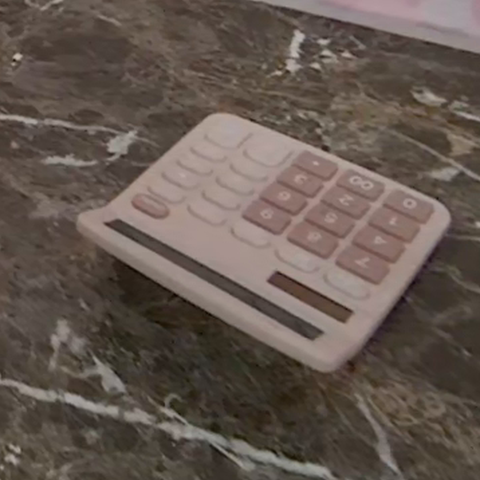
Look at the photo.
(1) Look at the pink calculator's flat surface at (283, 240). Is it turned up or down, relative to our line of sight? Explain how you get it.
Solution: Normal (right, down, forward): [0.19, -0.73, -0.65]
Result: Up
